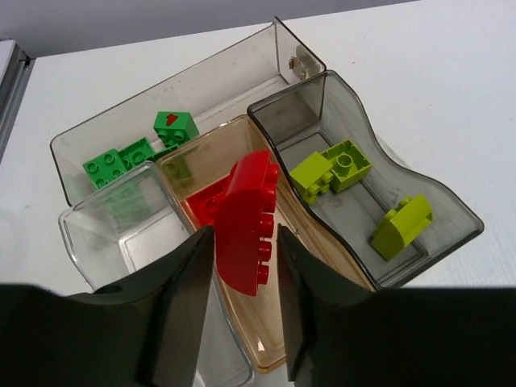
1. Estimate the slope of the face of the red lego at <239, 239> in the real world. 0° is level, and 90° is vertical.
55°
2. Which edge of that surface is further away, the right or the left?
left
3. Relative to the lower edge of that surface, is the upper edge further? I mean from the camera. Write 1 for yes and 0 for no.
0
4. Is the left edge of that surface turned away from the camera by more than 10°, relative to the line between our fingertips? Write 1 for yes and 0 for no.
1
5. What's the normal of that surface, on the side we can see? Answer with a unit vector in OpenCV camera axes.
[-0.41, 0.44, -0.80]
